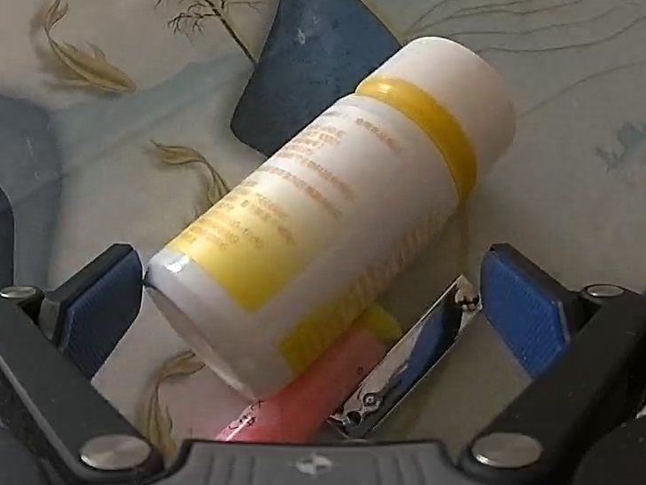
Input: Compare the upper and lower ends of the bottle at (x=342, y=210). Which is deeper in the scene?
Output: the upper end
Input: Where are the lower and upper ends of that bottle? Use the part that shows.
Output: (x=197, y=356) and (x=482, y=59)
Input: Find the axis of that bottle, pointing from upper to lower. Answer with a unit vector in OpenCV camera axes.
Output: [-0.65, 0.68, -0.35]
